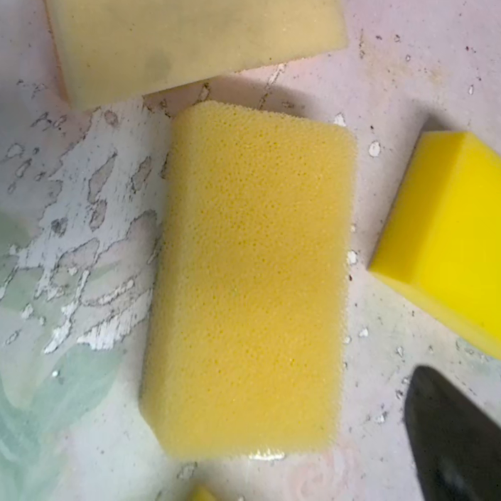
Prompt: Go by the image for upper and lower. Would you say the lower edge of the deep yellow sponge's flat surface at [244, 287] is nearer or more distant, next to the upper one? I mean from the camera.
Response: more distant

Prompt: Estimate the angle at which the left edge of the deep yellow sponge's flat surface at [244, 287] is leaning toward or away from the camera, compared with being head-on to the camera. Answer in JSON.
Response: {"direction": "toward", "degrees": 27}

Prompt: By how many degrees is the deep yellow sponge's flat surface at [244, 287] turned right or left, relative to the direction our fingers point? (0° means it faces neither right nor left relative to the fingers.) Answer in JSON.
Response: {"direction": "right", "degrees": 21}

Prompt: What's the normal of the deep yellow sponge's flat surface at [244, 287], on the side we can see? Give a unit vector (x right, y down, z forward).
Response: (0.45, 0.14, -0.88)

